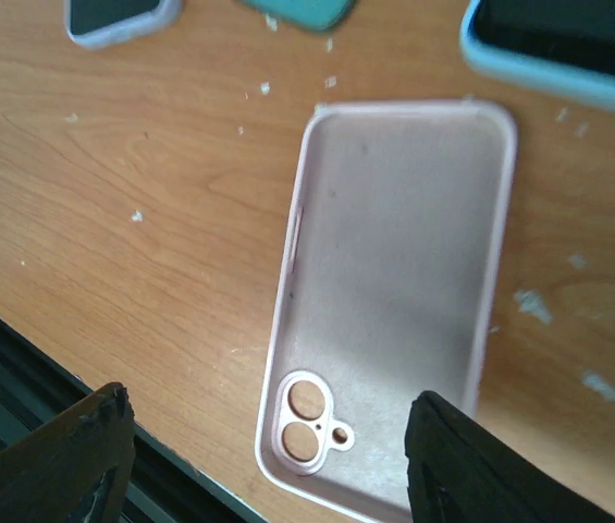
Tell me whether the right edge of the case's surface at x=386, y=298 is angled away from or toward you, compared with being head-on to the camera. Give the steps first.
Normal (right, down, forward): x=-0.34, y=-0.06, z=-0.94
Result: Toward.
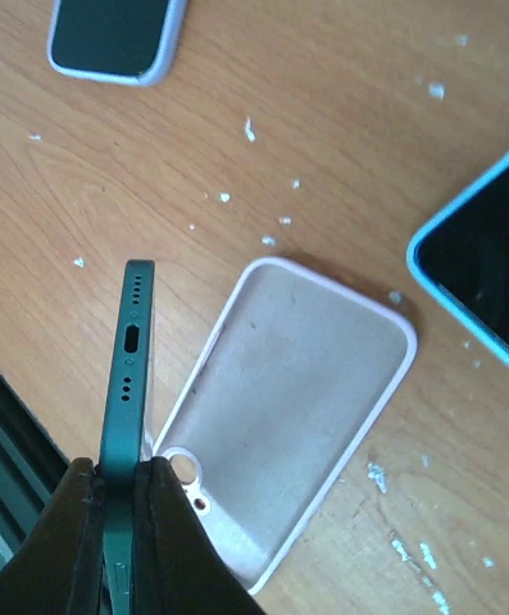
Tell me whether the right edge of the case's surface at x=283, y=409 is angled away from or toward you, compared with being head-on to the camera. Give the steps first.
Normal (right, down, forward): x=-0.29, y=0.06, z=-0.95
Result: Toward.
